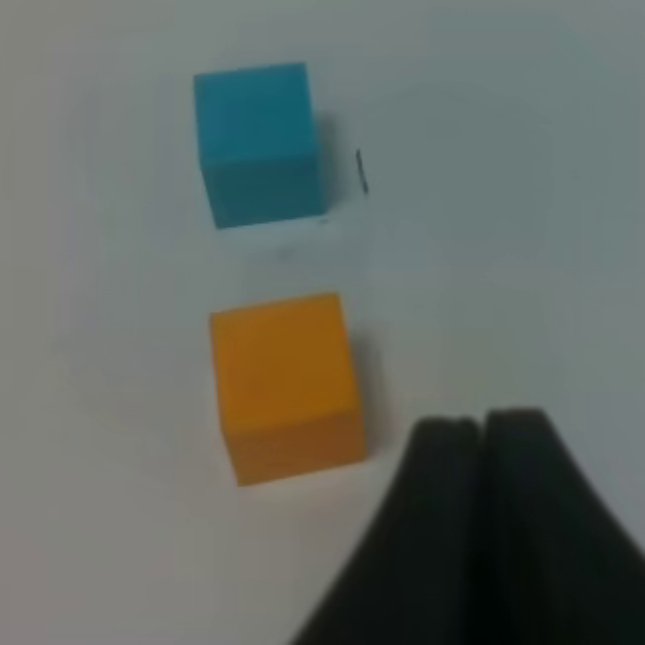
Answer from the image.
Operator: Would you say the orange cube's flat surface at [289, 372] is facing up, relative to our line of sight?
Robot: yes
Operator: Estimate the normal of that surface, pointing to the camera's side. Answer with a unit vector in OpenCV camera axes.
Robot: [-0.06, -0.45, -0.89]
